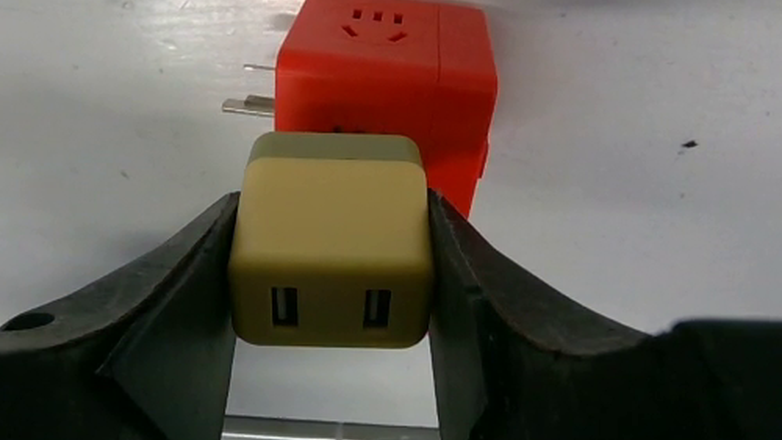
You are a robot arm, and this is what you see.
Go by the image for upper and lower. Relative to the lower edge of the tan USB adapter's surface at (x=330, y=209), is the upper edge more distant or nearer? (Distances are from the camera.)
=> more distant
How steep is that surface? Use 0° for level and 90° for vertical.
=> 82 deg
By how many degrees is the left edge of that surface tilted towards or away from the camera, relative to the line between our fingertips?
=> 4 deg towards the camera
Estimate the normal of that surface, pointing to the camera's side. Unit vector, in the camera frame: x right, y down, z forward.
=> x=0.10, y=-0.68, z=-0.73
